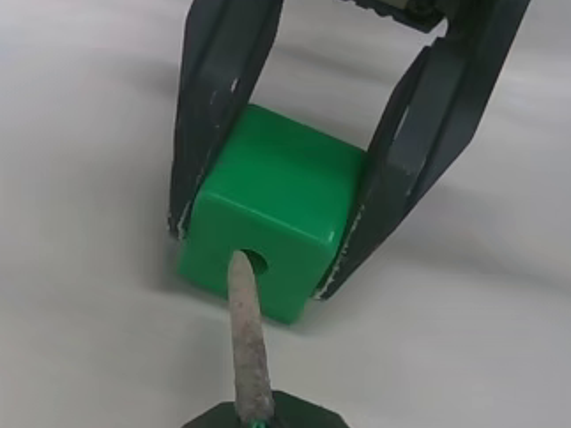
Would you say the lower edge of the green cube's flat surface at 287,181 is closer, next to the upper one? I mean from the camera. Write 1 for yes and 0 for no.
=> 1
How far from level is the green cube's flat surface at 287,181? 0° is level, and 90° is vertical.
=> 7 degrees
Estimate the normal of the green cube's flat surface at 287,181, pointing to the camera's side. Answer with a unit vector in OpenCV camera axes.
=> [0.26, -0.65, -0.72]
